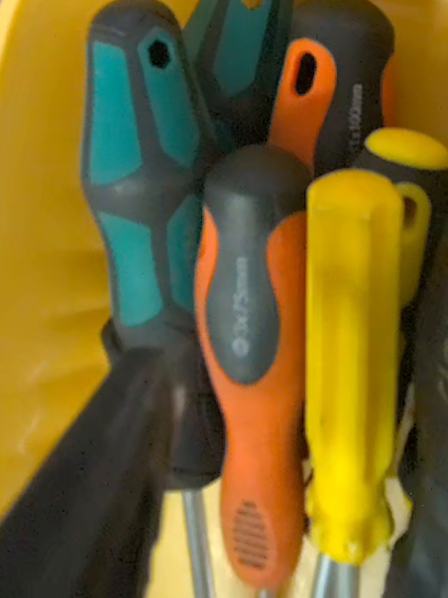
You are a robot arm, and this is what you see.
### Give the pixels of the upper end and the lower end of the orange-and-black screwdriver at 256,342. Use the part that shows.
250,145 and 264,591

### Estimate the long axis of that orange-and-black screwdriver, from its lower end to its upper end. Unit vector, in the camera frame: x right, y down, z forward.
(-0.05, -0.87, -0.49)

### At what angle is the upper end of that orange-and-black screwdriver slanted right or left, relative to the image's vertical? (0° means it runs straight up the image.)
Left by 2°

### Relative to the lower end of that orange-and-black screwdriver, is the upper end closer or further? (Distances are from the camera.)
Closer

